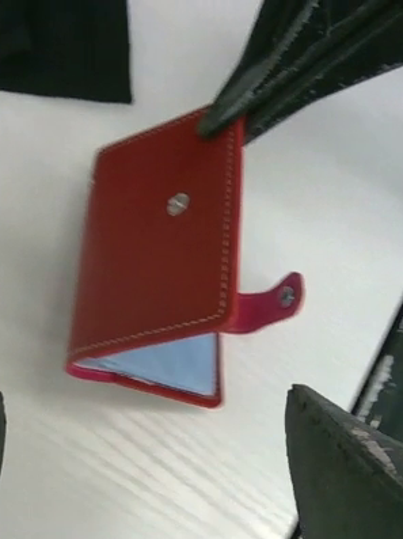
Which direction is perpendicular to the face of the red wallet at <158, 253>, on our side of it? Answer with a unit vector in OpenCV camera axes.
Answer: (-0.61, -0.45, -0.65)
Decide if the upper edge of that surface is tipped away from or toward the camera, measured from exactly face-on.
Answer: away
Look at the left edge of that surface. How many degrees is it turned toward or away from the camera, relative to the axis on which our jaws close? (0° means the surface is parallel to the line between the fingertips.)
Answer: away by 41 degrees
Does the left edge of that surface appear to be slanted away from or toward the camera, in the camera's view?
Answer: away
